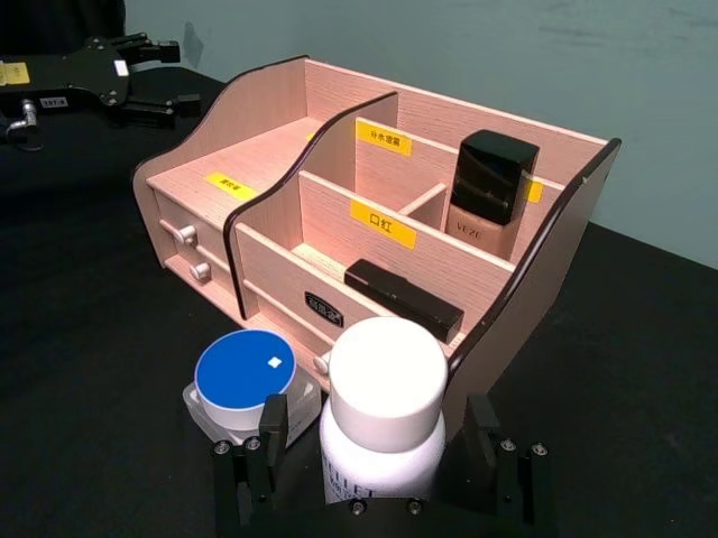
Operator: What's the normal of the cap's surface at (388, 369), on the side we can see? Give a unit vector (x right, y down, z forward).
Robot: [-0.02, -0.71, -0.70]
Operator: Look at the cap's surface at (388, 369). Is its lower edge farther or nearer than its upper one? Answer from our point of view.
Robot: Nearer
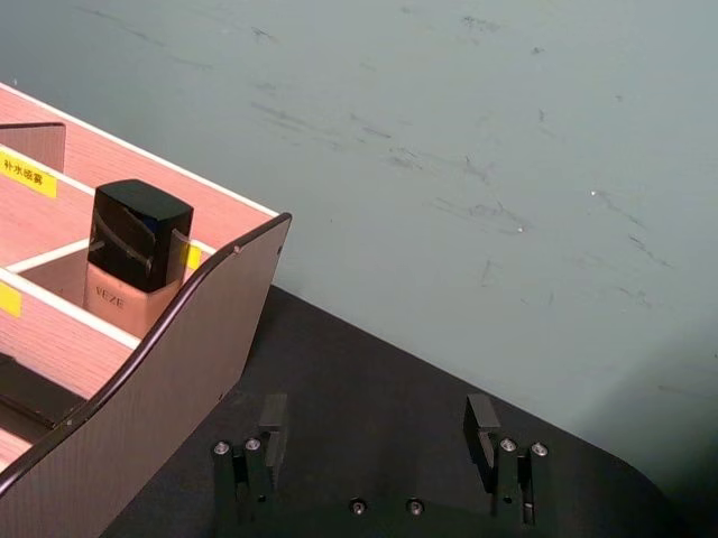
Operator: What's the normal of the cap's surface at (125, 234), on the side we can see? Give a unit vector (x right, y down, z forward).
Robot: [-0.25, 0.34, -0.91]
